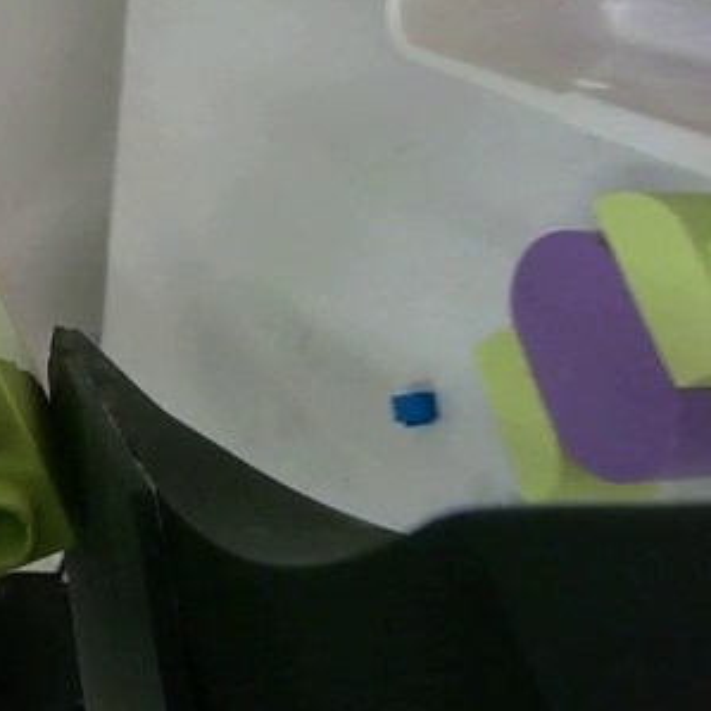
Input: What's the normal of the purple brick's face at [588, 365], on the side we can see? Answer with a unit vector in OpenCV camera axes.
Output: (-0.85, 0.06, -0.53)
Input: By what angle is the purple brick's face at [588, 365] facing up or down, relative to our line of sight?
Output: 6 degrees down.
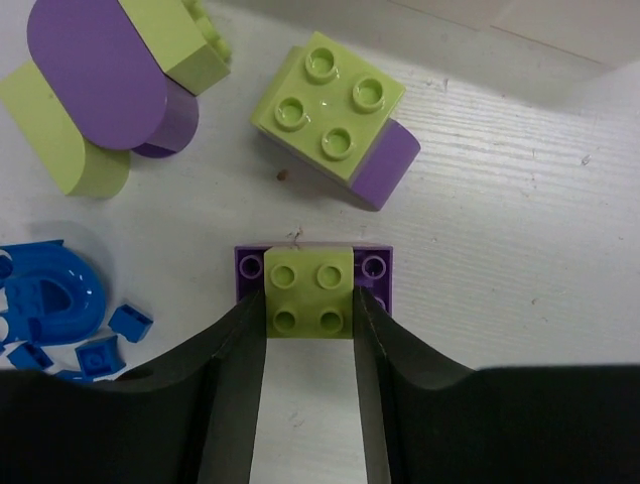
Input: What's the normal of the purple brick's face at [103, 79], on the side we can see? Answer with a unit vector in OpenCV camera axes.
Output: (-0.05, 0.11, -0.99)
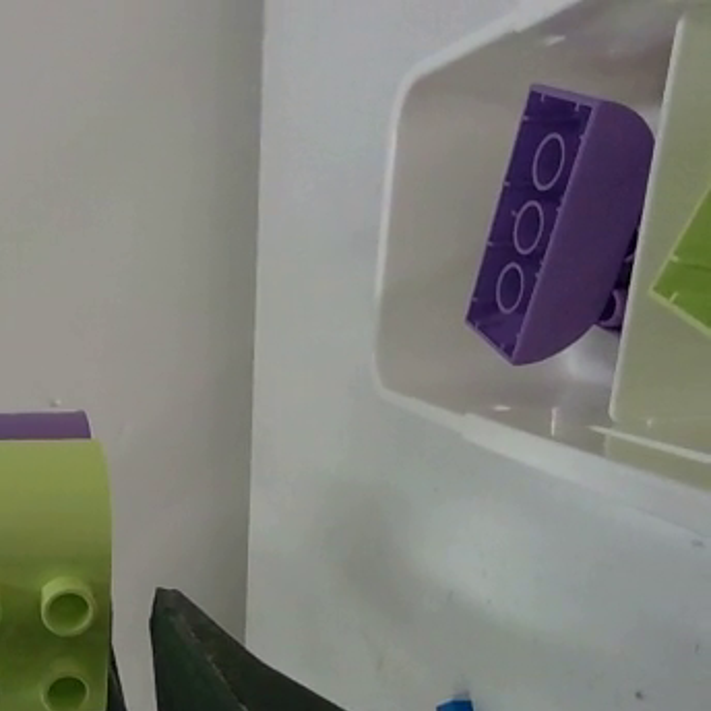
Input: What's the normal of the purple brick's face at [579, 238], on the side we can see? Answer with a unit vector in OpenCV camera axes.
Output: (0.28, 0.39, -0.88)
